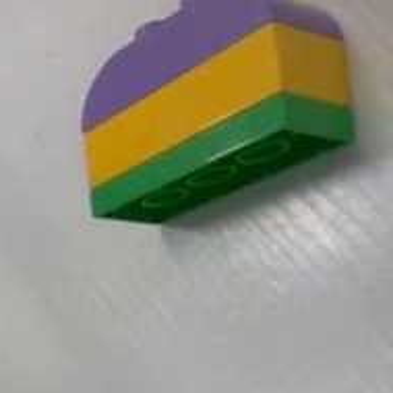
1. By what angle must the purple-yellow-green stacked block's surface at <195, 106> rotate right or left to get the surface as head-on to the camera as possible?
Turn it 38 deg right.
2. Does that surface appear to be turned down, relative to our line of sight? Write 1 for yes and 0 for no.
0
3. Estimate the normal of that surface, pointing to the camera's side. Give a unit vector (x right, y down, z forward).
[-0.59, -0.12, -0.80]
